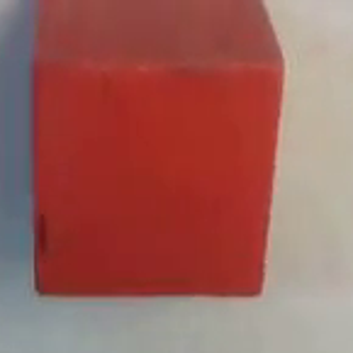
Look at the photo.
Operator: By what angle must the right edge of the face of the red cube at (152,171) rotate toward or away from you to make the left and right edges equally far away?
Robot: Turn it 1 degree toward me
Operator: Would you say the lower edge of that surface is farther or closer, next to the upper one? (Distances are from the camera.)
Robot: Farther
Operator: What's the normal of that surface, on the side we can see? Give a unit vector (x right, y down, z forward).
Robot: [0.03, 0.44, -0.90]
